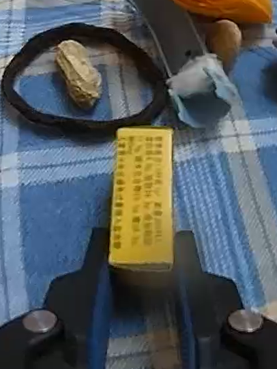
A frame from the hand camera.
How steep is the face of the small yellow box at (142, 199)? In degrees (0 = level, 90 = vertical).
3 degrees

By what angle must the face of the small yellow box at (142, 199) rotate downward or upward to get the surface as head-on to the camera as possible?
turn it 20 degrees downward

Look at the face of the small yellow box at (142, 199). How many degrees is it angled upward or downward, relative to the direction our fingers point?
44 degrees upward

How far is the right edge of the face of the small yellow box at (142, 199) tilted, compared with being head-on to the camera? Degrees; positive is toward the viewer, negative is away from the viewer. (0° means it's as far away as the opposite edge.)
0

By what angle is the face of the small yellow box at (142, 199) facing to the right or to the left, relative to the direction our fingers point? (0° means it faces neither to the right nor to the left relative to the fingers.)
0 degrees

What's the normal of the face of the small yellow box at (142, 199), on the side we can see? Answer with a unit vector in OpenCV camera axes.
x=0.00, y=-0.38, z=-0.93

